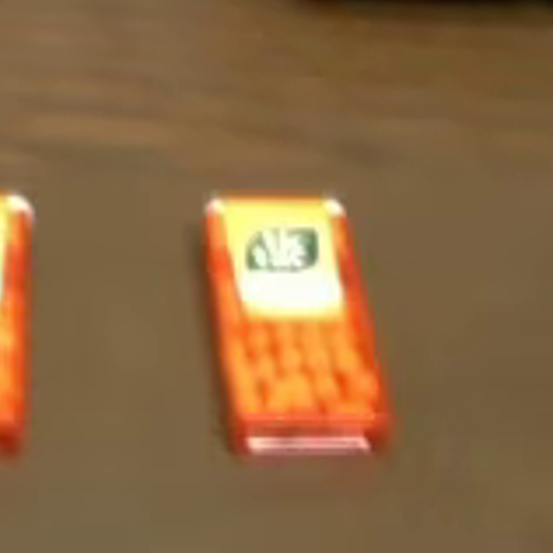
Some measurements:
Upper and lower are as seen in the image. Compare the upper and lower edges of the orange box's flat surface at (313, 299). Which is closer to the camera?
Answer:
Lower
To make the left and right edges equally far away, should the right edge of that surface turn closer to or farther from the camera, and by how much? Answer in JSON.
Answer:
{"turn": "closer", "degrees": 14}
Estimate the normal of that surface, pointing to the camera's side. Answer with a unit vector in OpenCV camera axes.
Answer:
[0.17, -0.56, -0.81]
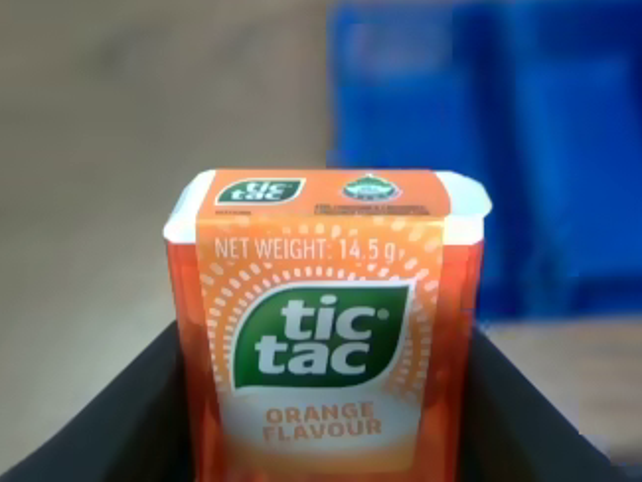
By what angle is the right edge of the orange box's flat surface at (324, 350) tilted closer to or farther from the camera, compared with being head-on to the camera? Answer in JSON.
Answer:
{"direction": "farther", "degrees": 1}
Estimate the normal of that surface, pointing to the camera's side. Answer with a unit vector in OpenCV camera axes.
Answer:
[0.00, 0.41, -0.91]
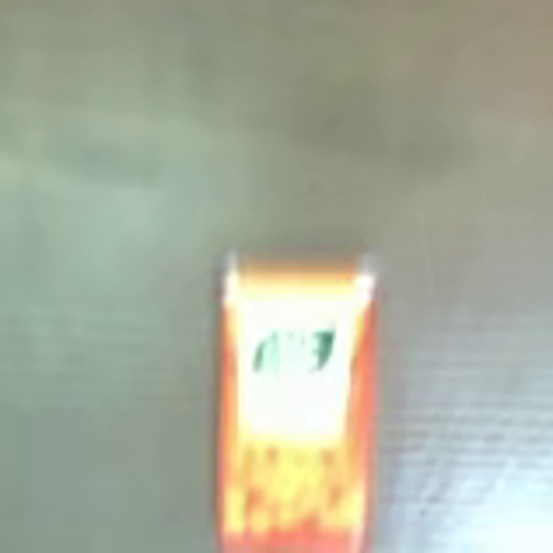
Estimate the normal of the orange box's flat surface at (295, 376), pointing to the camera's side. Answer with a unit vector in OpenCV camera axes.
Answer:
[-0.14, 0.03, -0.99]
